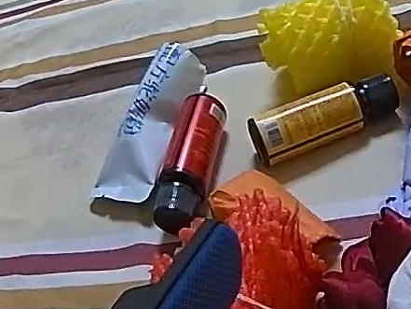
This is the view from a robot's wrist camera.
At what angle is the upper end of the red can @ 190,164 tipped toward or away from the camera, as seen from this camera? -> Away by 36 degrees.
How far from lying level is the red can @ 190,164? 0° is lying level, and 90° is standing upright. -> 5 degrees.
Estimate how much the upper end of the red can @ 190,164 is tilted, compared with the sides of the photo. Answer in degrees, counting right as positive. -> 15
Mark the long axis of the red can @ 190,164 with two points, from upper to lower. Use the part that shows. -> 210,94 and 173,234
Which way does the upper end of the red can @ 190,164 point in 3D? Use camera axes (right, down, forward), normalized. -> (0.22, -0.77, 0.60)
